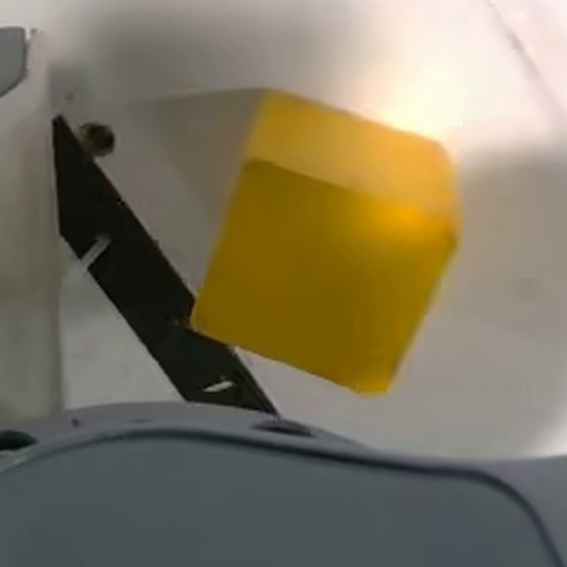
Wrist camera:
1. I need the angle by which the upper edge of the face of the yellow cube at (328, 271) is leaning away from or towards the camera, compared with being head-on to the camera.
28° towards
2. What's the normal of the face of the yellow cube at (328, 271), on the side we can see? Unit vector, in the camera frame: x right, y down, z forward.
x=-0.07, y=0.48, z=-0.88
